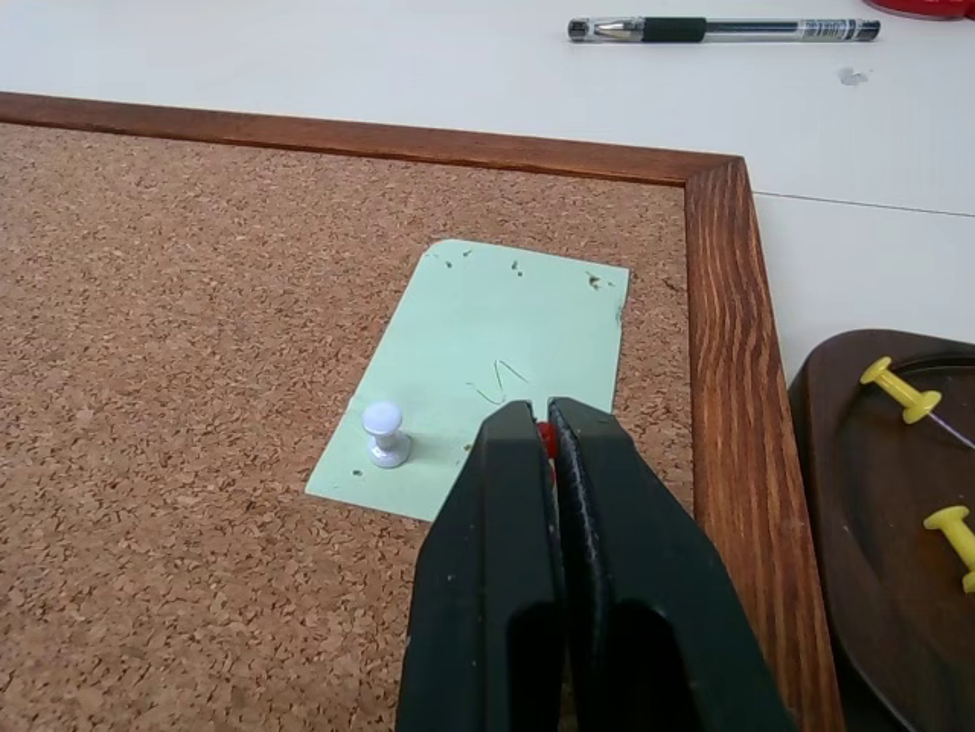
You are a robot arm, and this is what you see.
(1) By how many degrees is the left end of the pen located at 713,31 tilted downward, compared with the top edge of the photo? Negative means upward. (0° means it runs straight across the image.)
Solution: 0
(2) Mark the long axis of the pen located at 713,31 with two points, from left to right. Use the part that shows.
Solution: 568,31 and 879,30
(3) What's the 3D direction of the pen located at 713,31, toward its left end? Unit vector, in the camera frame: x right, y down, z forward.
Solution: x=-1.00, y=0.02, z=-0.03
